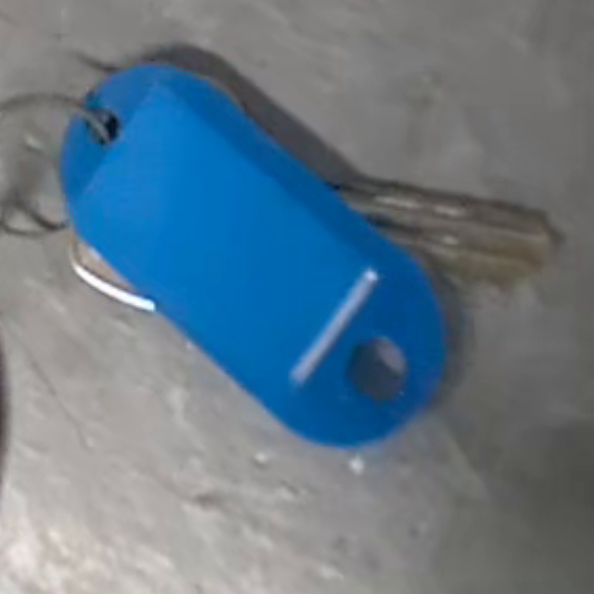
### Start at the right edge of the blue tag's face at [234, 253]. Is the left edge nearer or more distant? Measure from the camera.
more distant

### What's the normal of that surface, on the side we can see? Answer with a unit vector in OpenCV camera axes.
[-0.25, 0.12, -0.96]

